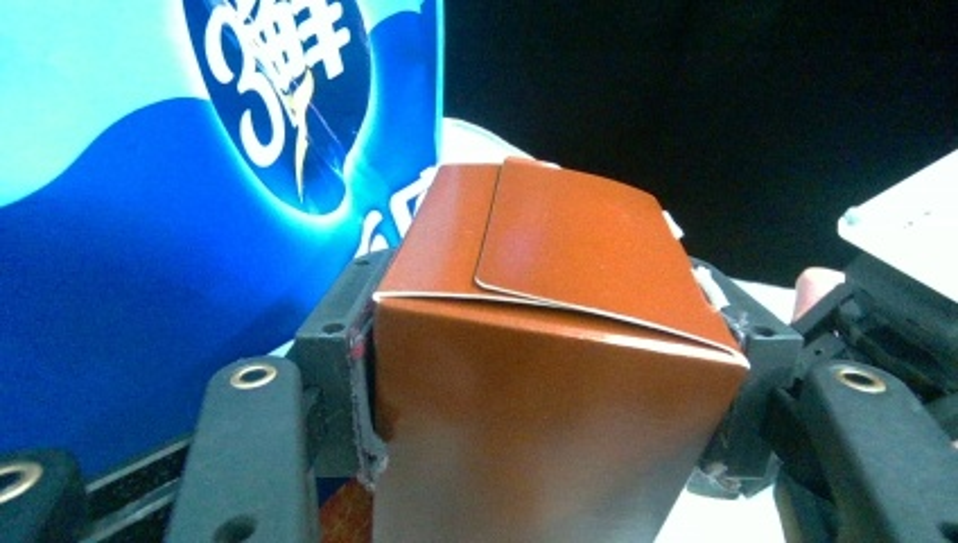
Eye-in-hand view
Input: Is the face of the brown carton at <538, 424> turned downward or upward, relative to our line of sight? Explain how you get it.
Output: Normal (right, down, forward): x=-0.06, y=0.49, z=-0.87
Result: Down
